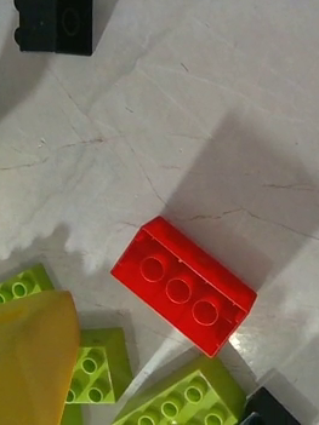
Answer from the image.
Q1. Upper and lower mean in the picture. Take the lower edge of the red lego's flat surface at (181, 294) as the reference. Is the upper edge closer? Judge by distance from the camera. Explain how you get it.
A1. Normal (right, down, forward): x=-0.35, y=0.19, z=-0.92
Result: yes

